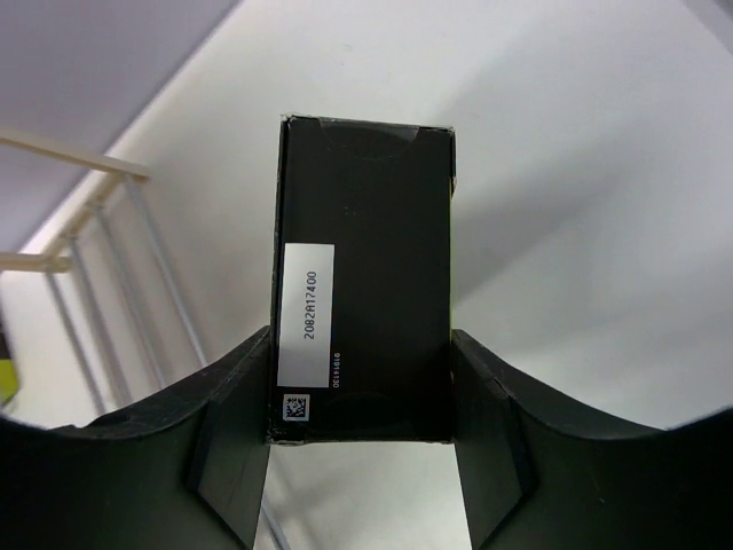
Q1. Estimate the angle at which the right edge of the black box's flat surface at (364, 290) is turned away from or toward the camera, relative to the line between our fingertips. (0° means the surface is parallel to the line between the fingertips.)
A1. 6° away

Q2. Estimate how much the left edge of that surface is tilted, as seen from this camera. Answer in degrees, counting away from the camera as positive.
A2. -6

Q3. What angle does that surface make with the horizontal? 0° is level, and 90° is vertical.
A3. 35°

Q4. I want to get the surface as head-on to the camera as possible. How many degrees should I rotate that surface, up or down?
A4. Turn it 7° down

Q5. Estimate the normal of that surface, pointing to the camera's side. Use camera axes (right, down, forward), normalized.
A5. [0.11, -0.15, -0.98]

